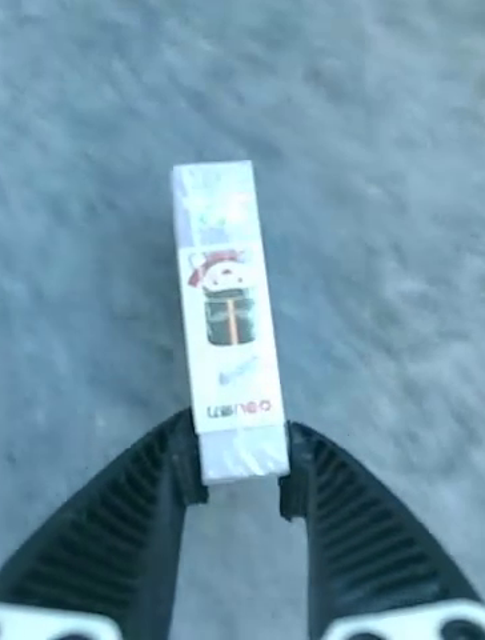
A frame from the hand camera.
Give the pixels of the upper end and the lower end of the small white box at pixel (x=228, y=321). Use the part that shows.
(x=208, y=163) and (x=247, y=479)

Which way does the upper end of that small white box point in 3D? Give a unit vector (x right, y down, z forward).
[-0.12, -0.99, 0.02]

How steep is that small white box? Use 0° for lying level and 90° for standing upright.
0 deg

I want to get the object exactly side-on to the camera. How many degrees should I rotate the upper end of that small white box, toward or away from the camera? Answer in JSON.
{"turn": "toward", "degrees": 1}

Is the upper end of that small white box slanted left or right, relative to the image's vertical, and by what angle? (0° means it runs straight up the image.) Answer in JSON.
{"direction": "left", "degrees": 7}

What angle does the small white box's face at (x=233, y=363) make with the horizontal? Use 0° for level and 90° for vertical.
4 deg

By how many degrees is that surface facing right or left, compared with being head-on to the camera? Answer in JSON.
{"direction": "left", "degrees": 1}

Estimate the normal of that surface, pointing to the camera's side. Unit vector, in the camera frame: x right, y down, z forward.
[0.00, 0.00, -1.00]

